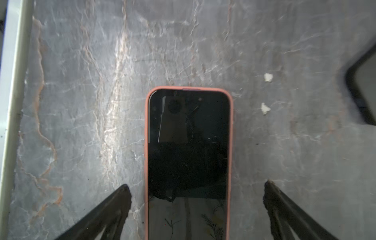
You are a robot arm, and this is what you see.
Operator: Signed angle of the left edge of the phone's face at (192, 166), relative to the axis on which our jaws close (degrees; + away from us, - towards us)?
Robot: -9
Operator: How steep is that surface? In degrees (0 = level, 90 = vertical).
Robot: 2 deg.
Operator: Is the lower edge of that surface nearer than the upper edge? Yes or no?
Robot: No.
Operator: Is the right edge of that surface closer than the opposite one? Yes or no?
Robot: No.
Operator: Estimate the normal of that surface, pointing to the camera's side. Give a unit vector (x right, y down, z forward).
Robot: (0.10, 0.11, -0.99)
